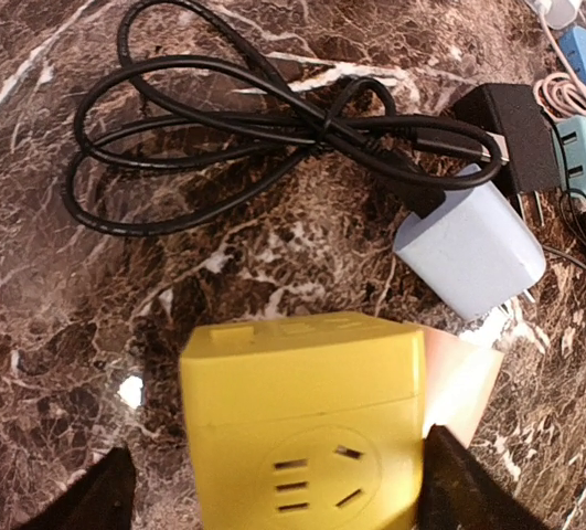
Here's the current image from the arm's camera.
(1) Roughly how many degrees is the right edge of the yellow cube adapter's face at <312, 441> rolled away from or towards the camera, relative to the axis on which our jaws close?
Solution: Away by 6 degrees
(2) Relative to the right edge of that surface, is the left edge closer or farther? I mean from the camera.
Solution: Closer
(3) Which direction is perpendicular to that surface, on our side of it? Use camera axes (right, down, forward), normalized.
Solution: x=0.20, y=-0.02, z=-0.98
